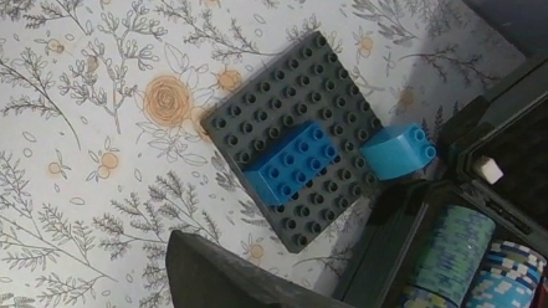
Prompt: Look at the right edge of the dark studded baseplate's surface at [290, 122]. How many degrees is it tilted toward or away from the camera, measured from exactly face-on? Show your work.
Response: Normal (right, down, forward): [0.58, -0.08, -0.81]
Result: Away from the camera by 37 degrees.

